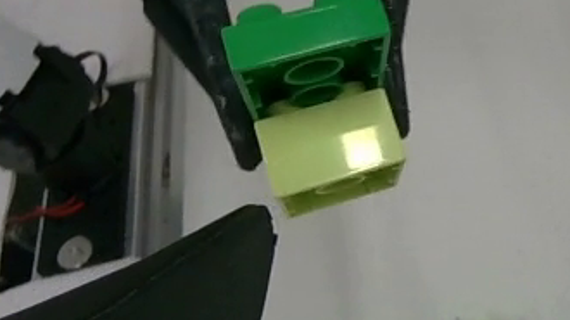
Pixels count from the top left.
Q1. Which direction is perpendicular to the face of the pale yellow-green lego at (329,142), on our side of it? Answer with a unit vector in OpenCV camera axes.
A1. [-0.06, -0.03, -1.00]

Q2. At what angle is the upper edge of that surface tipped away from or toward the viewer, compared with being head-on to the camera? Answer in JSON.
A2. {"direction": "away", "degrees": 3}

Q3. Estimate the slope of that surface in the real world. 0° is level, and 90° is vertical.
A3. 34 degrees.

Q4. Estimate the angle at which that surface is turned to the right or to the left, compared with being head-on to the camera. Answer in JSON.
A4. {"direction": "none", "degrees": 0}

